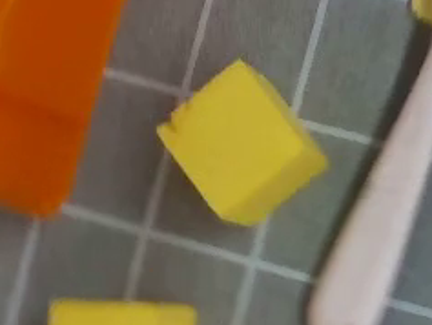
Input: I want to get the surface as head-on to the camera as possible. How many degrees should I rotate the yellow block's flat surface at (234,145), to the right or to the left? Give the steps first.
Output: Normal (right, down, forward): [-0.33, -0.13, -0.94]
Result: turn it 18° right
